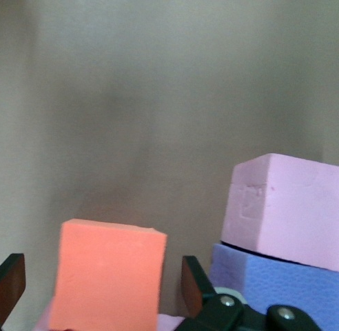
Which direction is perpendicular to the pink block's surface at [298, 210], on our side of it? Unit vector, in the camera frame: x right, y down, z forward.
[0.19, -0.14, -0.97]
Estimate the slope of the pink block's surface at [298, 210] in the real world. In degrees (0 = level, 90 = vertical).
2°
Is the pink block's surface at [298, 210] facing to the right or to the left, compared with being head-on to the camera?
To the right
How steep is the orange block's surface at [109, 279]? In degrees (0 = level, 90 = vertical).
15°
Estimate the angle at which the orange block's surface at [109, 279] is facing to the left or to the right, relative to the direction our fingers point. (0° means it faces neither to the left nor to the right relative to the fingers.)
To the left by 10°
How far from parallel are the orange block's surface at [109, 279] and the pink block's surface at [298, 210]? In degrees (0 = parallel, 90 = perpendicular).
13°
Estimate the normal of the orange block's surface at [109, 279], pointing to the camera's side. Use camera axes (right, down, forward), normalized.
[0.00, -0.02, -1.00]
